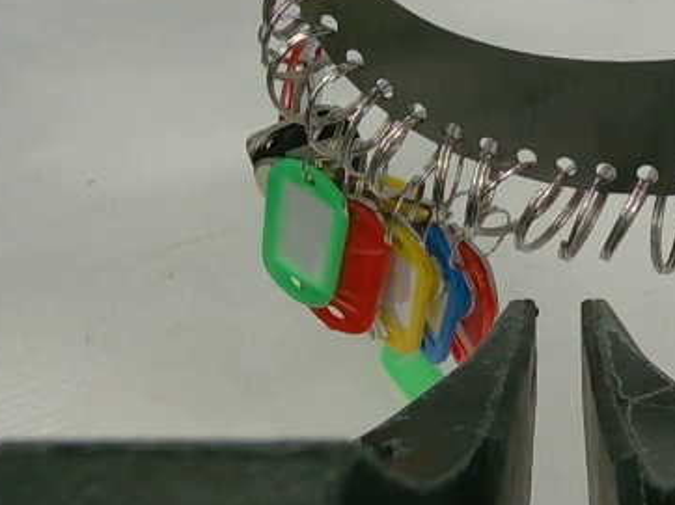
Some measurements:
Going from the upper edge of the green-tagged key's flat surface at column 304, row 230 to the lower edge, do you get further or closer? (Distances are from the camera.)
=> further
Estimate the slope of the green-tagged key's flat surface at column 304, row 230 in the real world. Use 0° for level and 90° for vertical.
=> 67 degrees
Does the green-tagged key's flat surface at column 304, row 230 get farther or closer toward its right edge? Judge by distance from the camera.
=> closer
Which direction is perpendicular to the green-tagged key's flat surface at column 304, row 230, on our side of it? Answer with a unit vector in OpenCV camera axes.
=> x=-0.60, y=0.39, z=-0.70
